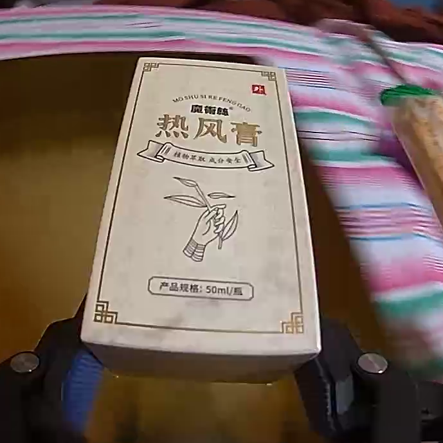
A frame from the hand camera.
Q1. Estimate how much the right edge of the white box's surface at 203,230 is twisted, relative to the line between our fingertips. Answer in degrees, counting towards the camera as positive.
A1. -2

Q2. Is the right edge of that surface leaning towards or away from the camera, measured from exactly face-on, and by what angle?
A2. 4° away

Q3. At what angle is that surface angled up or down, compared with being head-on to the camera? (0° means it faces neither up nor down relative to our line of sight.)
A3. 29° up

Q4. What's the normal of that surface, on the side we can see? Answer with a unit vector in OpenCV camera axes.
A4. x=0.10, y=-0.51, z=-0.86

